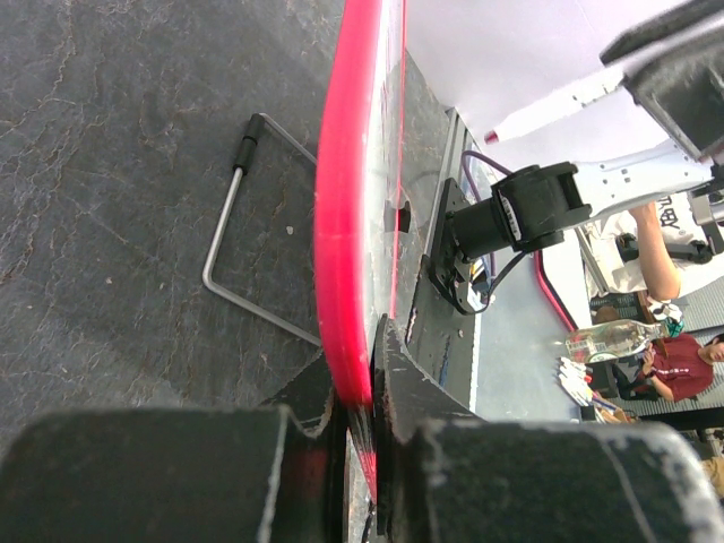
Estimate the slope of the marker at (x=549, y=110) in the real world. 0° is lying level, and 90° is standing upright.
56 degrees.
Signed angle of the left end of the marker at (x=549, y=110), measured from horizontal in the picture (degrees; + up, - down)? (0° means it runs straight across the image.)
-25
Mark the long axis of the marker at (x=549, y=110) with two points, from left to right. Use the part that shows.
(x=484, y=140) and (x=623, y=74)
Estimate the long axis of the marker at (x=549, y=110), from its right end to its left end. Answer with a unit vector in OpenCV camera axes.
(-0.90, 0.43, 0.00)
